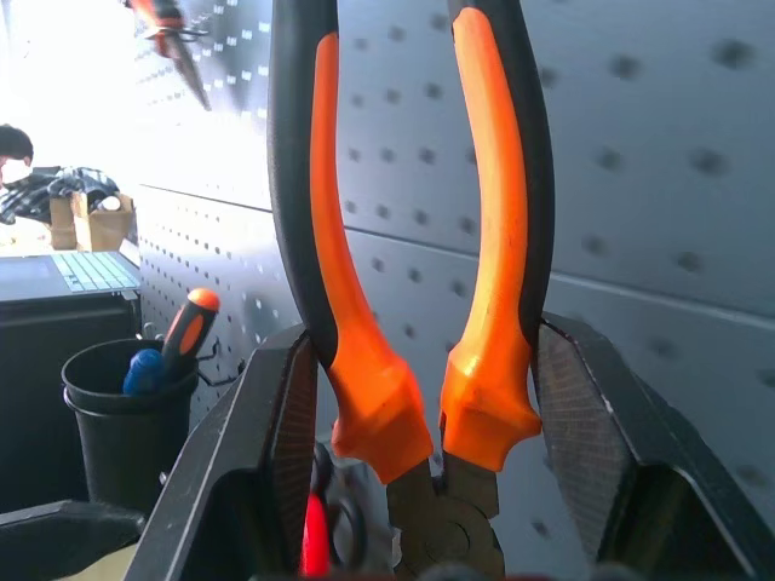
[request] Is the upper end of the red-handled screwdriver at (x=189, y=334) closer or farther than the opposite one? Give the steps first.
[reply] Ends: upper (x=207, y=289); lower (x=170, y=381)
Axis, lower to upper (right, down, forward): (0.40, -0.91, -0.08)
Result: closer
